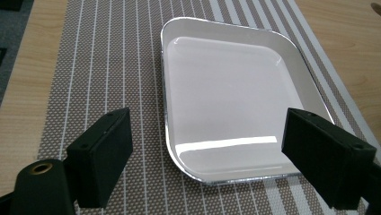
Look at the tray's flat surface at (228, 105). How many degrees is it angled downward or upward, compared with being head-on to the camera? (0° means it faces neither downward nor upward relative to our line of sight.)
30° up

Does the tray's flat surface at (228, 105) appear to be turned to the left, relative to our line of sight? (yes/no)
No

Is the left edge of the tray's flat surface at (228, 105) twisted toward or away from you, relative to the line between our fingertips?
Toward

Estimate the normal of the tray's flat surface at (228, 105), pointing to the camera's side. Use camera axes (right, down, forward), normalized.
[0.26, -0.45, -0.86]

